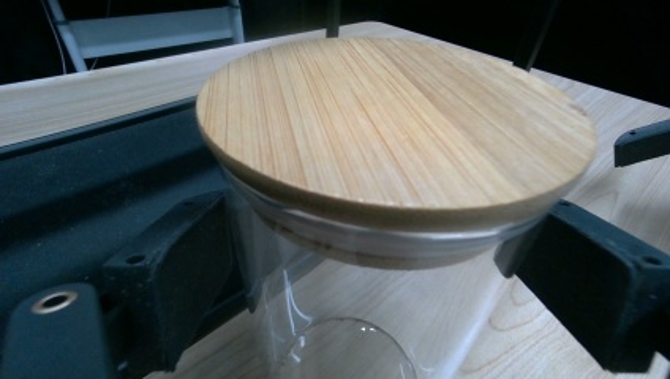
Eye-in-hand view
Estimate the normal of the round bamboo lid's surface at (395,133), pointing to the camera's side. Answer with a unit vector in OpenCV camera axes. [0.06, -0.77, -0.64]
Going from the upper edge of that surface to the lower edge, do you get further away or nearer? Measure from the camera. nearer
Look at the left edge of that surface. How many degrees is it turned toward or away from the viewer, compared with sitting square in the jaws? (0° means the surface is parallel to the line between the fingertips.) toward by 3 degrees
